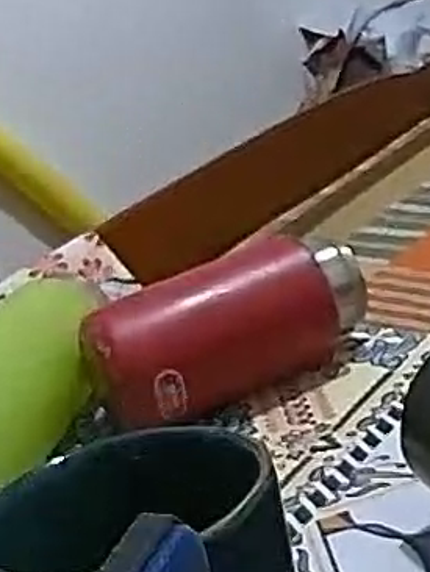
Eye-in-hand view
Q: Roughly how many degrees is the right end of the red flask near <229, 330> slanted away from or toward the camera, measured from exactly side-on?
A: away by 18°
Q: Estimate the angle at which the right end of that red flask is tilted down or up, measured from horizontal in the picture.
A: up by 24°
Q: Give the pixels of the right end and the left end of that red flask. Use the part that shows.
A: <360, 273> and <99, 388>
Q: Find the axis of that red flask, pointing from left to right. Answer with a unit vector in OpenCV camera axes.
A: (0.88, -0.36, 0.30)
